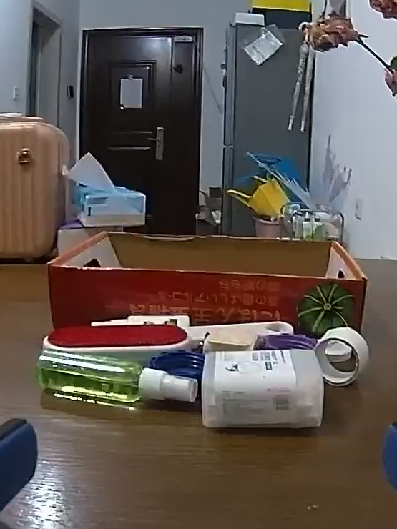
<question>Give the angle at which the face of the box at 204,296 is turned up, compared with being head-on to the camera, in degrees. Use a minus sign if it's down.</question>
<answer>-18</answer>
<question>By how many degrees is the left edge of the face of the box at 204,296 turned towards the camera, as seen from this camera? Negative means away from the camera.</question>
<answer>-5</answer>
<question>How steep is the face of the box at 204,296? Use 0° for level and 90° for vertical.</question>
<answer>89°</answer>
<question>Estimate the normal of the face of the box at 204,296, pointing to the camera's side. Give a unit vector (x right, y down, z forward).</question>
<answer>x=-0.09, y=0.25, z=-0.96</answer>
